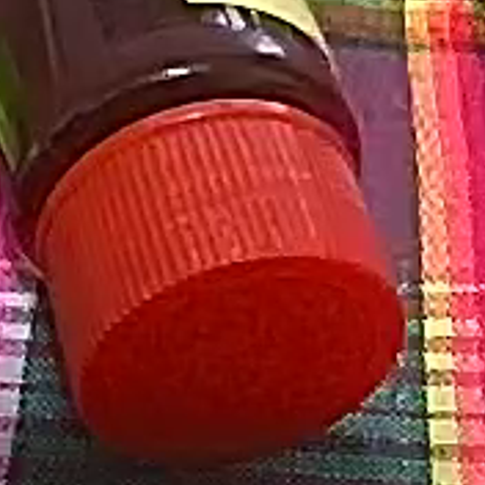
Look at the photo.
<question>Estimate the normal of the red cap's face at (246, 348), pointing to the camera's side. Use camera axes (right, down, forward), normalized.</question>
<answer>x=0.23, y=0.68, z=-0.69</answer>
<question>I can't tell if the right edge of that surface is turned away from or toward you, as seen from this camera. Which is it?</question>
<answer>away</answer>
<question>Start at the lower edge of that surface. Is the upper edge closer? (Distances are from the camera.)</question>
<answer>yes</answer>
